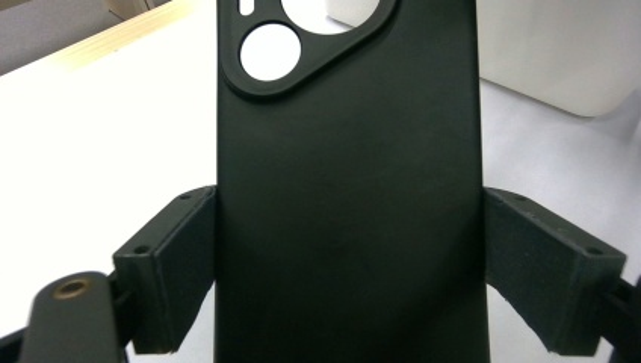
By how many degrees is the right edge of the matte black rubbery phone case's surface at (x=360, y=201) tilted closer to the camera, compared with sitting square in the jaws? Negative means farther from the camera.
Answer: 4
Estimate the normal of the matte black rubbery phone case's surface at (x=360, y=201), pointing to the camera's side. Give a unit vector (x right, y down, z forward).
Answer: [-0.07, -0.01, -1.00]
